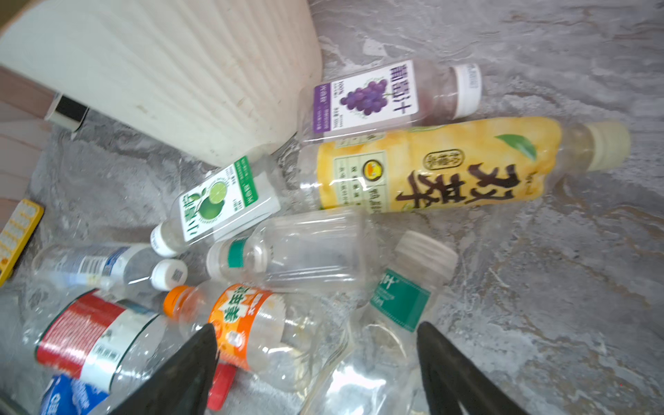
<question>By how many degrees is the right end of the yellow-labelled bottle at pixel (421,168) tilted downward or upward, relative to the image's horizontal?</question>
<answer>6° up</answer>
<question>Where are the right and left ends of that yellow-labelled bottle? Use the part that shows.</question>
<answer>(630,147) and (298,180)</answer>
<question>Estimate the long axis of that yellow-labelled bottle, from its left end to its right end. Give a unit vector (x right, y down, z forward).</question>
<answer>[0.97, -0.05, -0.25]</answer>
